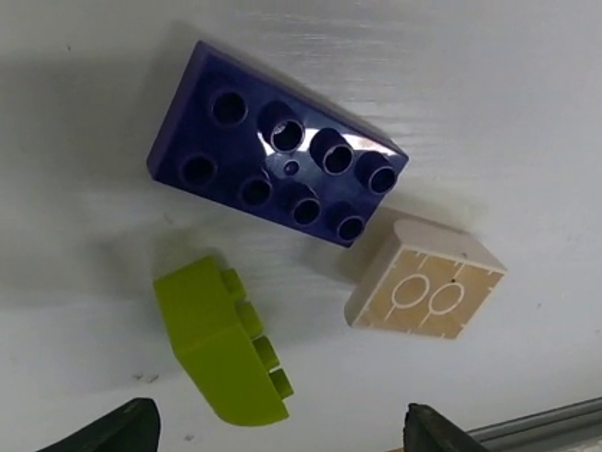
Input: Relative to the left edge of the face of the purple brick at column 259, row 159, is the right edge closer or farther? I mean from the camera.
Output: farther
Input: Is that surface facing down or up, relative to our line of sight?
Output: down
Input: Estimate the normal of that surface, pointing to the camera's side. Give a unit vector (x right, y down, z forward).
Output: (0.41, 0.46, -0.79)
